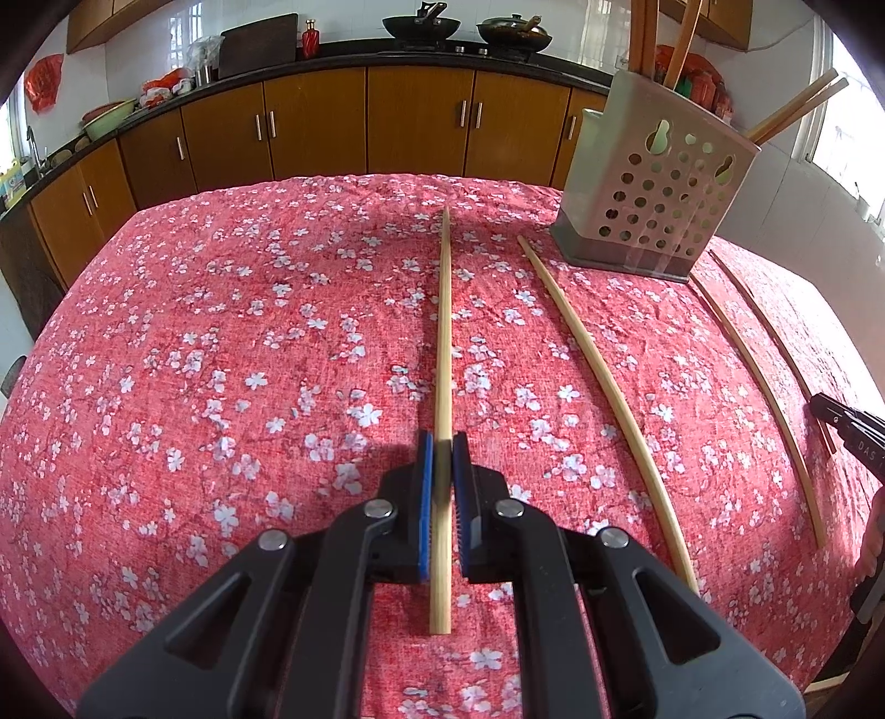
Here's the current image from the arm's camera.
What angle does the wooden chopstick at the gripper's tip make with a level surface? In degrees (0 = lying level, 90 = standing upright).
0°

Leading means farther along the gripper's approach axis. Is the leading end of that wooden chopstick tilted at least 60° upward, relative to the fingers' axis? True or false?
False

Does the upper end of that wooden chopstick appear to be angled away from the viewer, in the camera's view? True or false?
True

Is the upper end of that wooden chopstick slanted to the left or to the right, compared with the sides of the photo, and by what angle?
1° to the right

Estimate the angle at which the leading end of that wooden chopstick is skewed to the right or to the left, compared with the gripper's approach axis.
1° to the right

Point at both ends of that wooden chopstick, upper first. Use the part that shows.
(445, 206) and (439, 634)

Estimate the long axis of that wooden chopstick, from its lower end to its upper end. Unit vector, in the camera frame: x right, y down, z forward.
(0.01, -0.78, 0.63)

